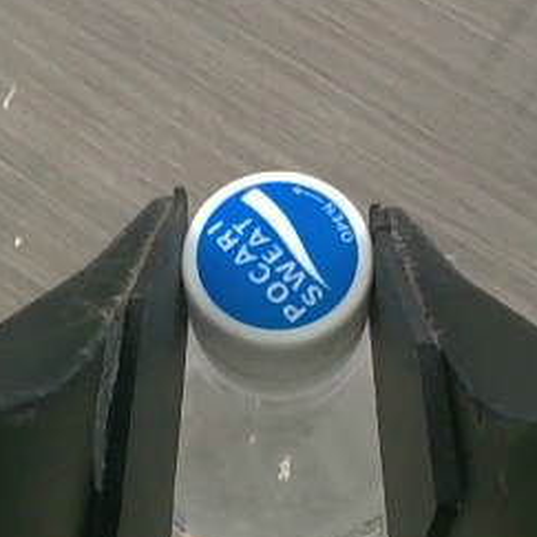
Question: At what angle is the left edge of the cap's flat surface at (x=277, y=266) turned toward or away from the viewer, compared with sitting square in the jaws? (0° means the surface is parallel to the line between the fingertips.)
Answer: Toward by 3°

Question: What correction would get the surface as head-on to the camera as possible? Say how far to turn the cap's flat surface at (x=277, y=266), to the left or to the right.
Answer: Turn it left by 3°

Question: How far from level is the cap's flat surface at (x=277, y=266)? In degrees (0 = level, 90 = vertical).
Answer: 3°

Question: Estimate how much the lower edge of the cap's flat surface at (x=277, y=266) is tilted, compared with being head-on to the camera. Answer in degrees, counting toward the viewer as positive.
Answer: 24

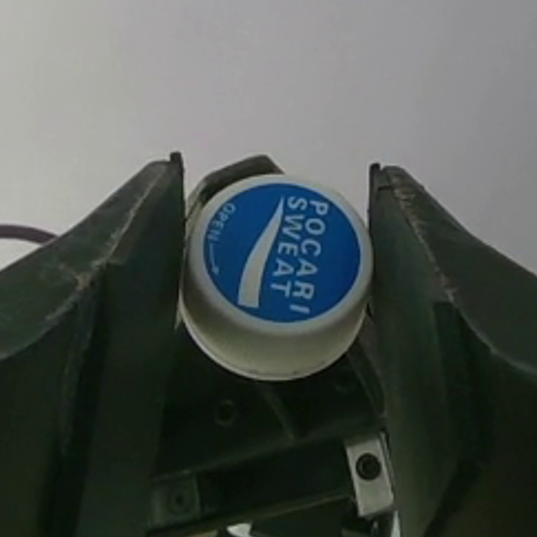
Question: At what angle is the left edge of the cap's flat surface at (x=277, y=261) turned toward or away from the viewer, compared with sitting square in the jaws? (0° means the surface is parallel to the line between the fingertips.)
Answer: Away by 3°

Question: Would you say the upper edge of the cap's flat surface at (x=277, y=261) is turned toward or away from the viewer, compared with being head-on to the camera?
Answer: Away

